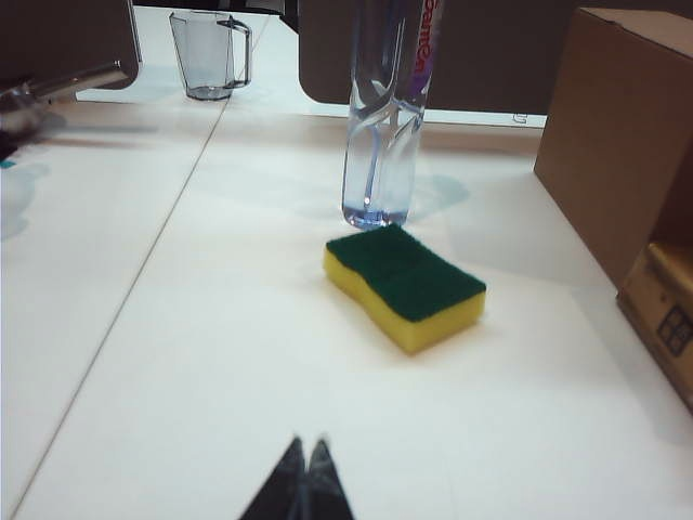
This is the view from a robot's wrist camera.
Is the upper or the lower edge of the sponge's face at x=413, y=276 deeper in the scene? upper
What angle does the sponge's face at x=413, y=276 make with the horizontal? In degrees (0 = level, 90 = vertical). 1°
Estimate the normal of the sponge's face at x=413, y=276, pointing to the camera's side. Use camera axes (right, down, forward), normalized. x=0.05, y=-0.82, z=-0.57
